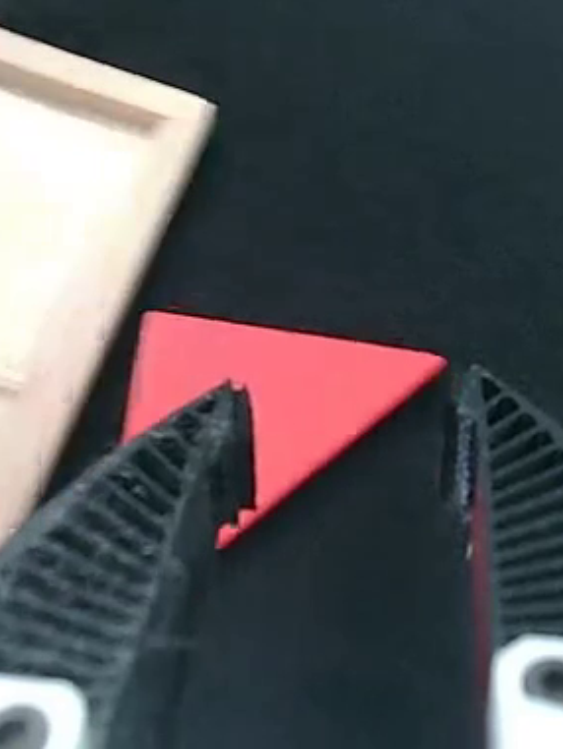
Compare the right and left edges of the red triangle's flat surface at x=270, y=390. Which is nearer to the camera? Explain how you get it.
Normal (right, down, forward): [0.18, -0.34, -0.92]
Result: The left edge

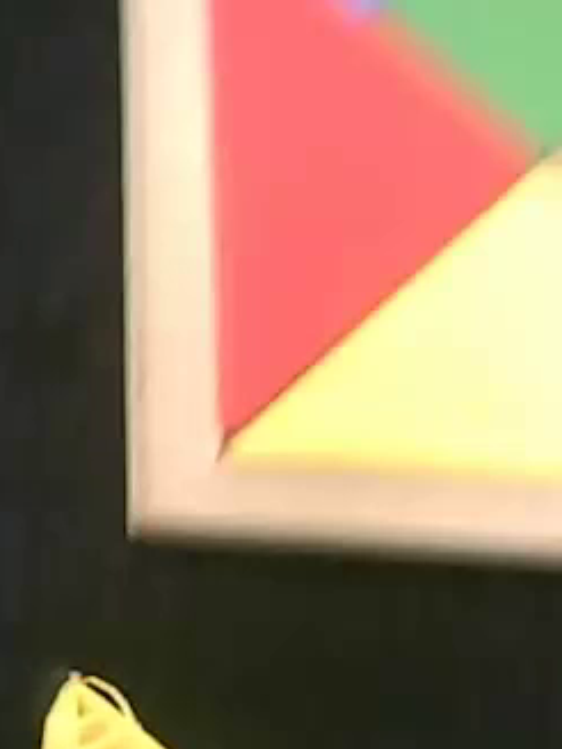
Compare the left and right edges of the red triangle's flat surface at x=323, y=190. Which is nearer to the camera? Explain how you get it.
Normal (right, down, forward): [0.43, -0.27, -0.86]
Result: The left edge

